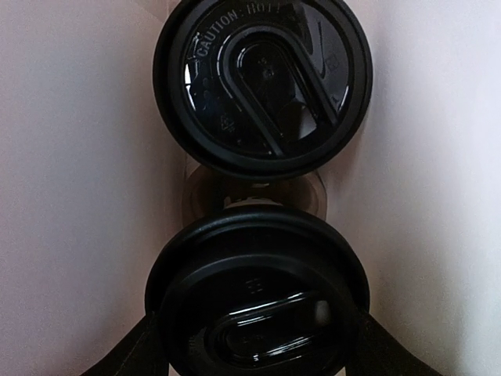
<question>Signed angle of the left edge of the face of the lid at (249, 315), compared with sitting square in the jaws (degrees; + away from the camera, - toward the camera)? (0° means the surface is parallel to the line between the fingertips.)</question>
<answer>1</answer>
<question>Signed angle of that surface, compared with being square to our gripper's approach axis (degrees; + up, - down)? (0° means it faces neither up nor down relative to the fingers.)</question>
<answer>19</answer>
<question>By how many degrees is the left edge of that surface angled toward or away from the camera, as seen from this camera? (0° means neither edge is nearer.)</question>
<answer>away from the camera by 1°</answer>
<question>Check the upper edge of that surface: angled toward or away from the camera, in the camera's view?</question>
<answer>toward the camera</answer>
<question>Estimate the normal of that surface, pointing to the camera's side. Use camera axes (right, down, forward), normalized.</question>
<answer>[-0.02, 0.12, -0.99]</answer>
